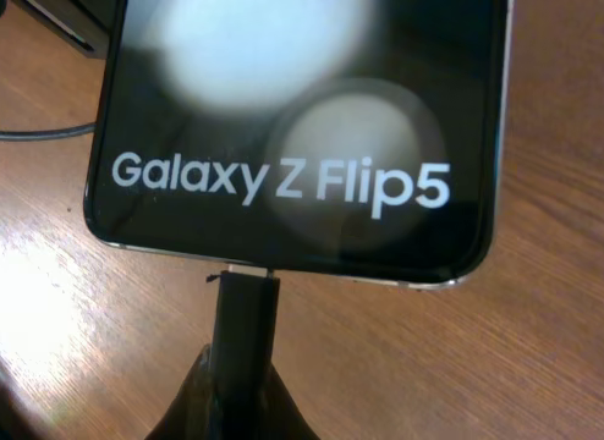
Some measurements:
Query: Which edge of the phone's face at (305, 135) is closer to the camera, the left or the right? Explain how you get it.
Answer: Normal (right, down, forward): x=-0.14, y=-0.16, z=-0.98
Result: right
